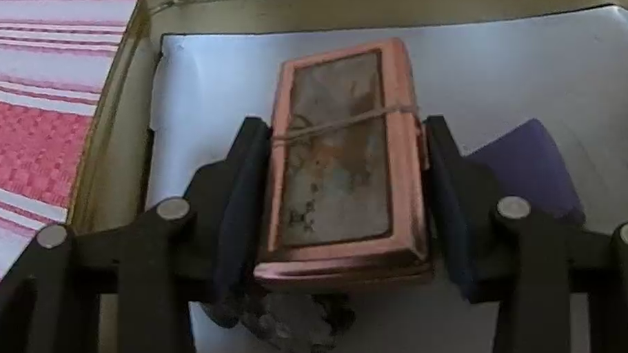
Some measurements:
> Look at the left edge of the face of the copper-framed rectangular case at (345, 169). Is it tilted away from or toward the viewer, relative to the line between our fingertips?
away
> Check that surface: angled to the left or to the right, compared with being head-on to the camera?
left
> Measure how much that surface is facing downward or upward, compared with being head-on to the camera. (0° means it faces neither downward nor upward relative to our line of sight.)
up by 33°
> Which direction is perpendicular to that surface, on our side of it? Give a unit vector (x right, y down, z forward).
x=-0.25, y=-0.53, z=-0.81
